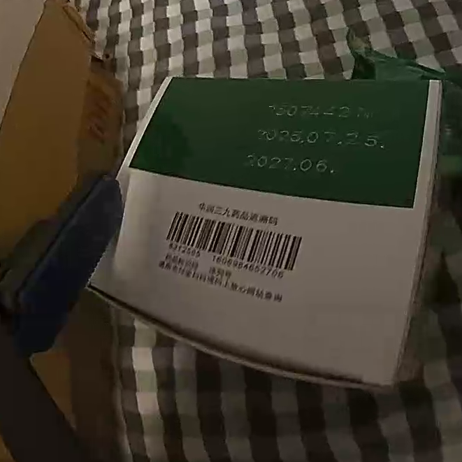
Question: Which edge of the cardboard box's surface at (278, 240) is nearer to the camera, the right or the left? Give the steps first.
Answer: Normal (right, down, forward): (-0.42, -0.30, -0.86)
Result: Right.

